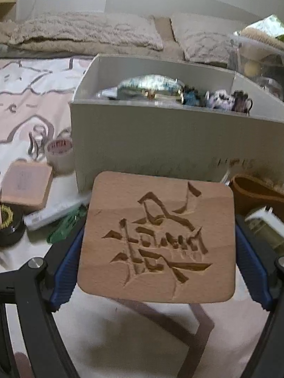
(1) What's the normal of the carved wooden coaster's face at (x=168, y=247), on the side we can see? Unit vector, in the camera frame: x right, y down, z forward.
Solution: [0.01, -0.42, -0.91]
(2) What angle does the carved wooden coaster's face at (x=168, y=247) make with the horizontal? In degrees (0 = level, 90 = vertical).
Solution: 21°.
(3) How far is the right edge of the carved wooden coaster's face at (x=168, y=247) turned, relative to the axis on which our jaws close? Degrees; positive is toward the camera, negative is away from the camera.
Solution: -3
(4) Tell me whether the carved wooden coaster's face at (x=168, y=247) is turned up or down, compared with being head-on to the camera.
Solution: Up.
